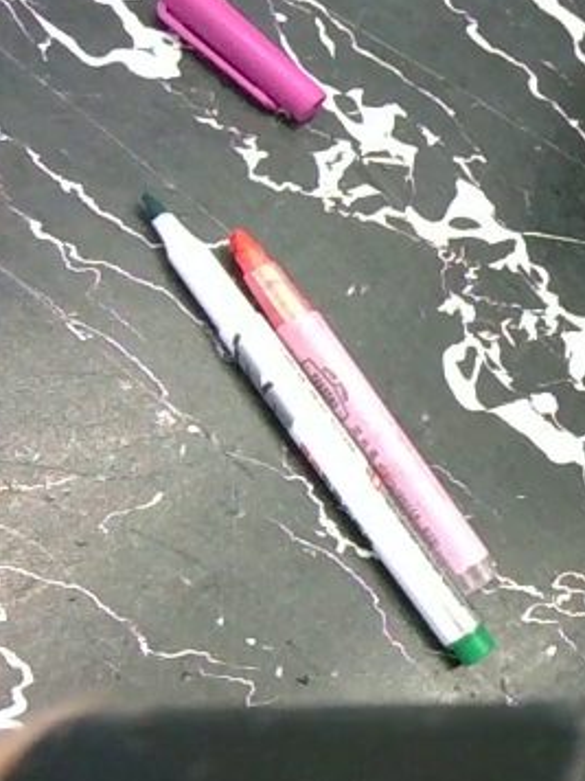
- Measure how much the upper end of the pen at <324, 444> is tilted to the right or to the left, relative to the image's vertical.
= 35 degrees left.
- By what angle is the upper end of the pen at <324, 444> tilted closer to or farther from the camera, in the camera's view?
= 8 degrees farther.
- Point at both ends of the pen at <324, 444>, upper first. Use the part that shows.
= <147, 194> and <478, 660>
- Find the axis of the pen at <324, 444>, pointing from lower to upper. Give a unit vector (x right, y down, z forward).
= [-0.50, -0.84, 0.19]
